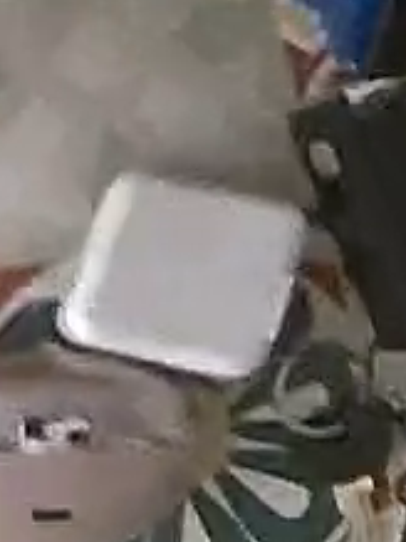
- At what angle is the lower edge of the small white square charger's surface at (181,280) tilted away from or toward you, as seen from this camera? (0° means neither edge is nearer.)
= toward by 2 deg
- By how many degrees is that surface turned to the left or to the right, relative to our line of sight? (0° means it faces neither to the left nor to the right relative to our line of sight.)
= right by 9 deg
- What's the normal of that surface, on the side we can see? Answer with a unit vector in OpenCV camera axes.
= (0.17, -0.04, -0.98)
